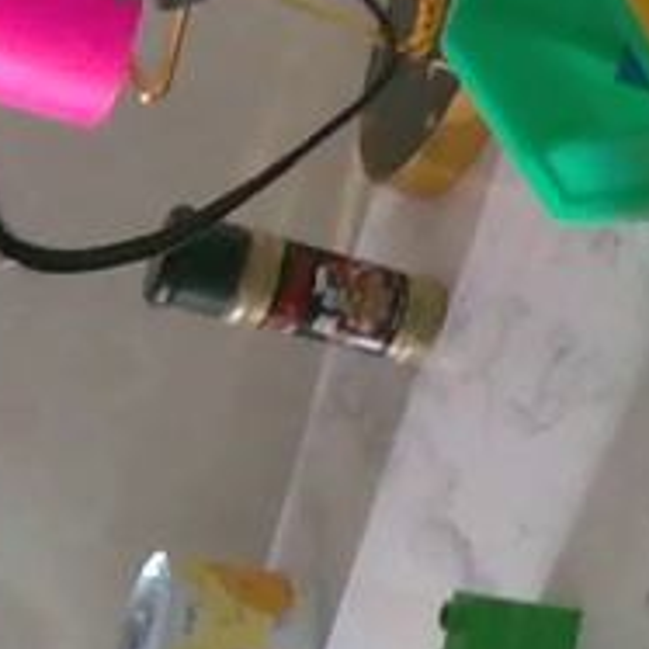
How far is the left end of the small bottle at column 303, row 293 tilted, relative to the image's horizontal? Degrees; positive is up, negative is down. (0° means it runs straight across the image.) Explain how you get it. Ends: left column 151, row 258; right column 443, row 326
Result: 13
